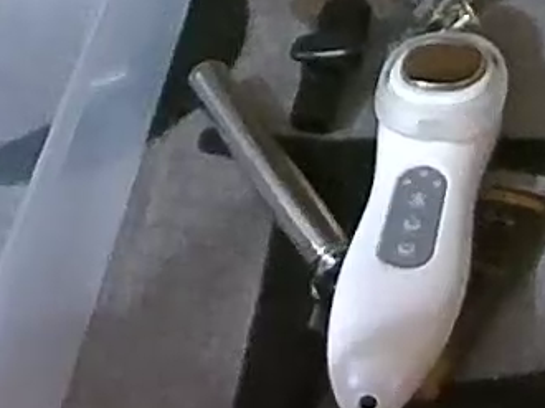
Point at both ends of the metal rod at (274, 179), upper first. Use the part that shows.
(195, 67) and (356, 289)
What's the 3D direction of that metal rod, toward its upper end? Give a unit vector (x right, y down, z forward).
(-0.44, -0.66, 0.62)
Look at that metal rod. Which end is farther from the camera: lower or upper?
The upper end.
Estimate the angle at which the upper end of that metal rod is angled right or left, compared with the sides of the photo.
Left by 36 degrees.
